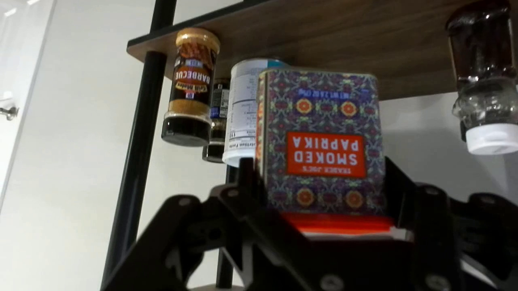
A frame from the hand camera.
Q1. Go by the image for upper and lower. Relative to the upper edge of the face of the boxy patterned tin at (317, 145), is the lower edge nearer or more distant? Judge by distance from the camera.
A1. Nearer.

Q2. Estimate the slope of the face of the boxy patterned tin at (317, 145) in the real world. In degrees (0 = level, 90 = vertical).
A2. 88°.

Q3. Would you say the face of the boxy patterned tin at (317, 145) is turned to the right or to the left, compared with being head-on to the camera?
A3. Right.

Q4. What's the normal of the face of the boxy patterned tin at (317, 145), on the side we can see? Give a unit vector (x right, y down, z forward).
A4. [0.09, -0.29, -0.95]

